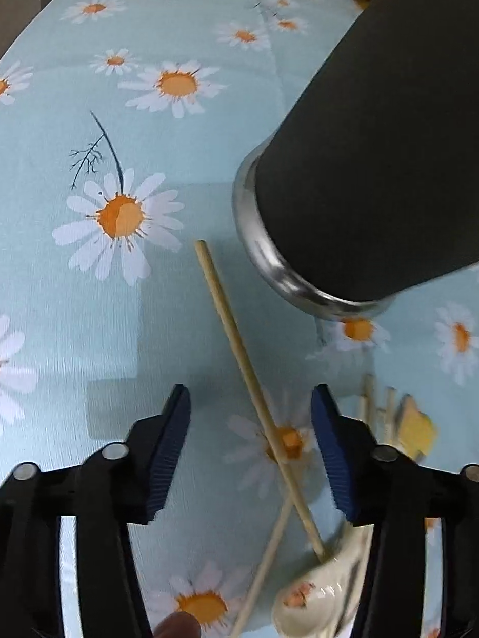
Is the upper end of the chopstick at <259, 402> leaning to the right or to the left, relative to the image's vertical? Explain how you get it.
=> Ends: upper <198, 240>; lower <324, 560>
Result: left
